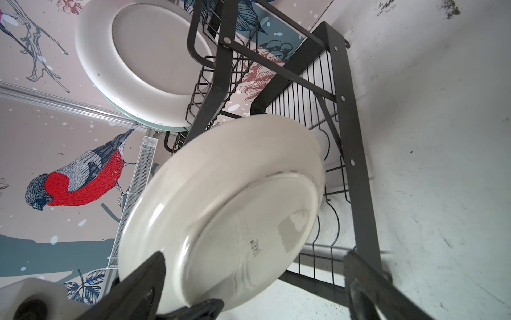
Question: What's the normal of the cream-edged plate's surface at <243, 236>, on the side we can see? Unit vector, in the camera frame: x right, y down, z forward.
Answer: x=0.55, y=0.40, z=-0.73

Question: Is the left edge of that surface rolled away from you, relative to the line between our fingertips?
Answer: no

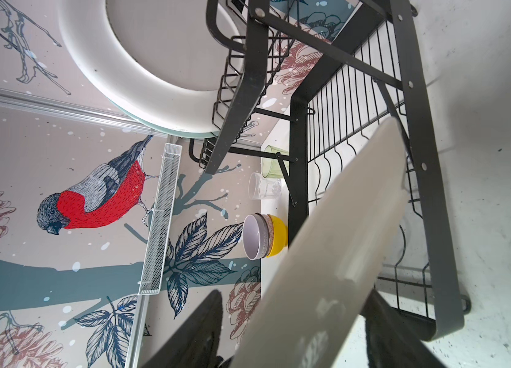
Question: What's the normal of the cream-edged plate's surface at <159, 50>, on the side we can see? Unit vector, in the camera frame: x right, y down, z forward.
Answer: x=0.35, y=-0.20, z=-0.91

